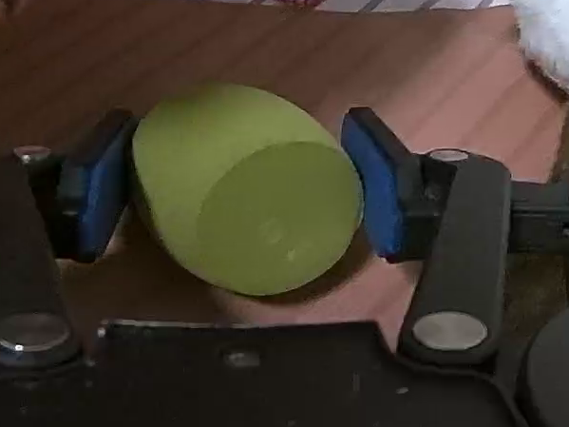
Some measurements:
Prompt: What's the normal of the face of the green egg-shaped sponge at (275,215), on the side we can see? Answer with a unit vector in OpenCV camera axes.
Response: [0.40, 0.48, -0.78]

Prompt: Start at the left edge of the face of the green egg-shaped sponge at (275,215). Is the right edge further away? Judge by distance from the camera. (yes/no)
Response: yes

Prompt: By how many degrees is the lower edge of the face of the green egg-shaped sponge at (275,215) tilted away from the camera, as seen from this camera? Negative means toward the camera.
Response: 32

